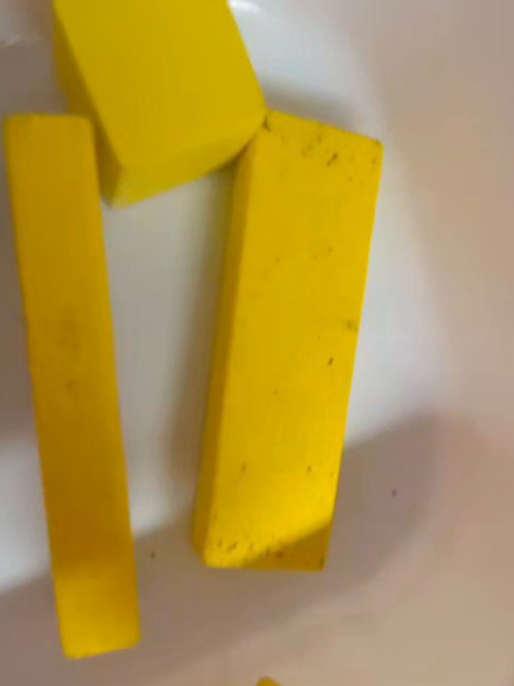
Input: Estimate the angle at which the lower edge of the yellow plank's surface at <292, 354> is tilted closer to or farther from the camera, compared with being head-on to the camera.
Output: 1° closer to the camera
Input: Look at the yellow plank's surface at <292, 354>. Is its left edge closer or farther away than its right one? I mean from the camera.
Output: Closer
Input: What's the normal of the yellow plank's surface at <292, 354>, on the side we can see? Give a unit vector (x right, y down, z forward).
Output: x=0.26, y=-0.03, z=-0.96
